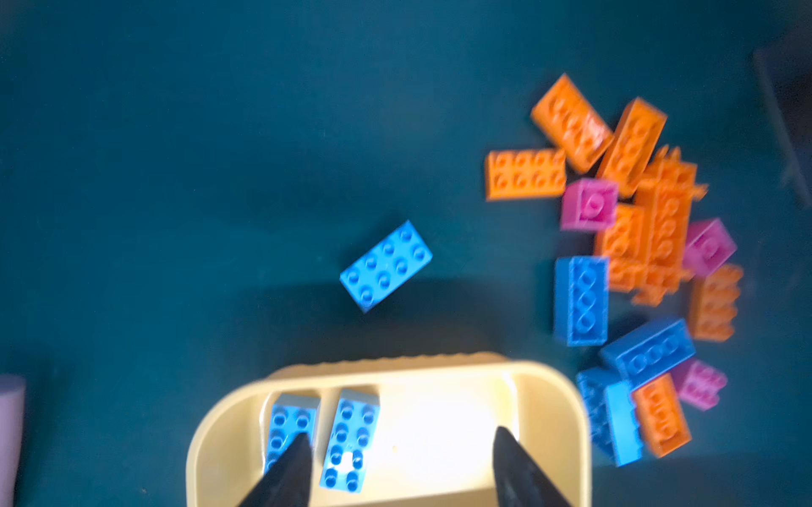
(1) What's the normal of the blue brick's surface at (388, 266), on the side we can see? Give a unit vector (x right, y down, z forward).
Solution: (0.06, 0.02, -1.00)
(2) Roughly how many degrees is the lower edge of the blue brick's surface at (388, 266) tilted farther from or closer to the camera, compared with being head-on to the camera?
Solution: 4° farther
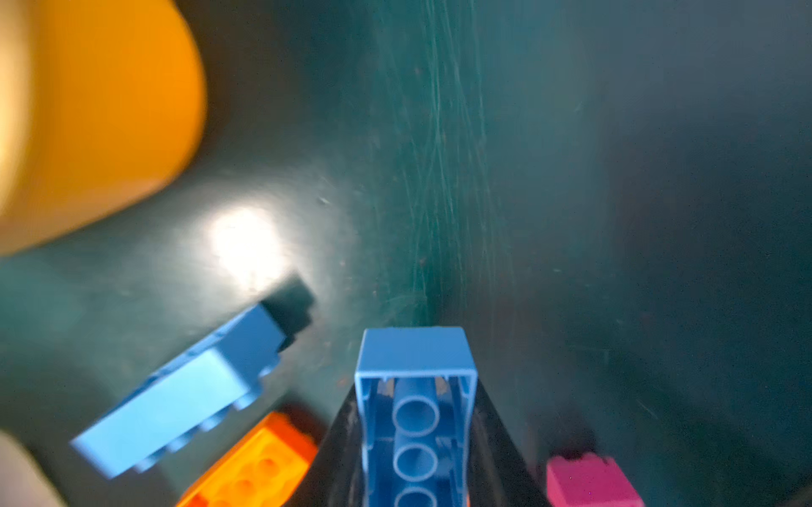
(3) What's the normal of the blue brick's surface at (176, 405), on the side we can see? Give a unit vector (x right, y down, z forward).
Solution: (0.07, 0.35, -0.93)
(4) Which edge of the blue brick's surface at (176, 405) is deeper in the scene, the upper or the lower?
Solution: lower
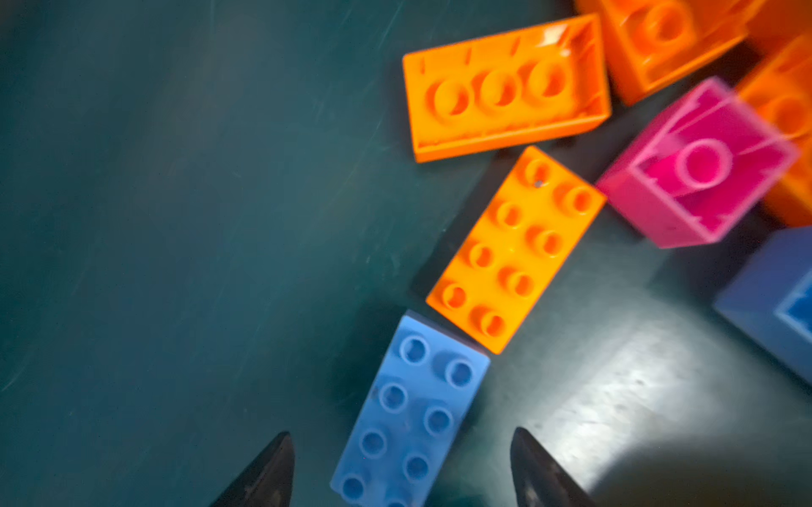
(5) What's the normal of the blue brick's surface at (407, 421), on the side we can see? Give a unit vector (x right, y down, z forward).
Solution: (-0.09, -0.11, -0.99)
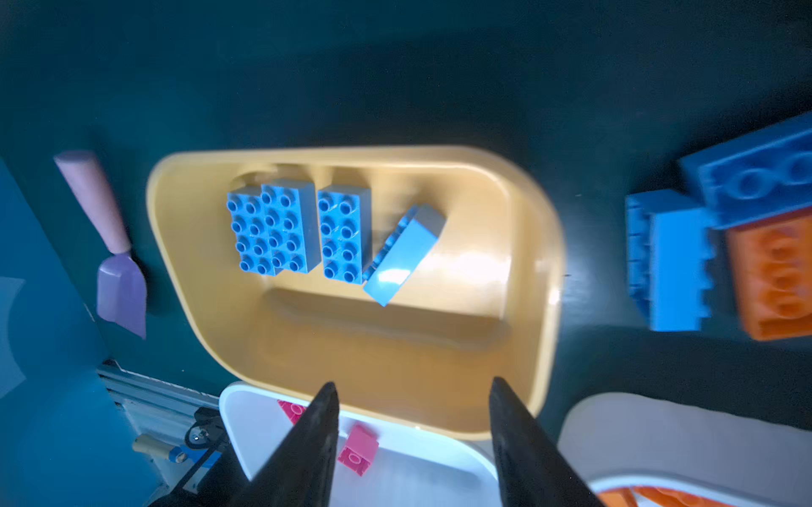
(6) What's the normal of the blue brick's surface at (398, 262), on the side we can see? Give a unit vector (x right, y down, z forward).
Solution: (-0.28, 0.47, -0.83)
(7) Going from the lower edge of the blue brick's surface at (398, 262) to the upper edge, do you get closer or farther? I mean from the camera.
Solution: closer
